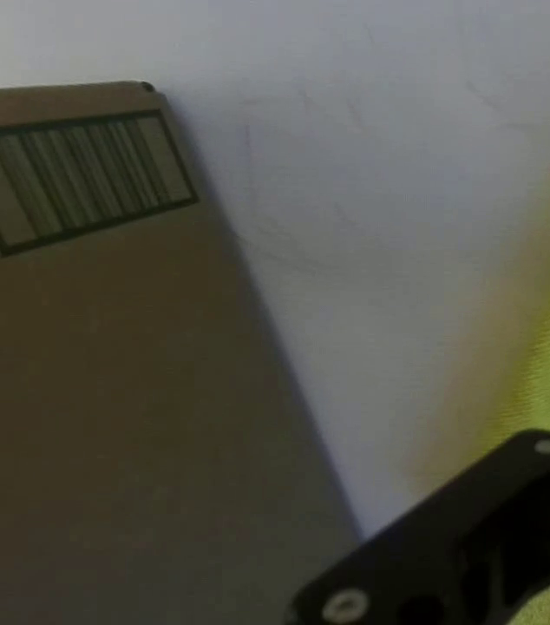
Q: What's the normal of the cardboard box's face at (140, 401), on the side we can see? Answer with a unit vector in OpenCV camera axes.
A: (0.70, -0.08, -0.71)
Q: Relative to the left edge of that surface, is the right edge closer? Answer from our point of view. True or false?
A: False.
